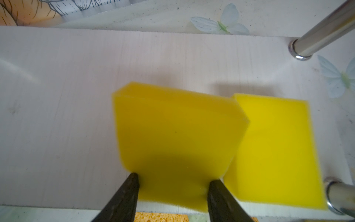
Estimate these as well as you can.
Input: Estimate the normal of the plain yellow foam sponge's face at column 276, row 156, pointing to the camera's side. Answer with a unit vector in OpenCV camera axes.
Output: [0.05, -0.22, -0.97]
